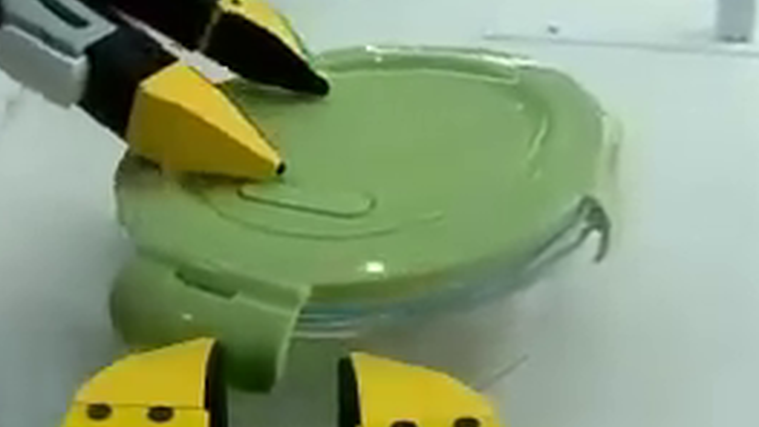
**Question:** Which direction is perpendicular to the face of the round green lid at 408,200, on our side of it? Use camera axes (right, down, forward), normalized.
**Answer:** [-0.14, -0.82, -0.55]

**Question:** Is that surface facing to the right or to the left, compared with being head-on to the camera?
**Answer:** To the left

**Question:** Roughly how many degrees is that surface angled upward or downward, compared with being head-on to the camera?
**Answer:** Upward by 57 deg

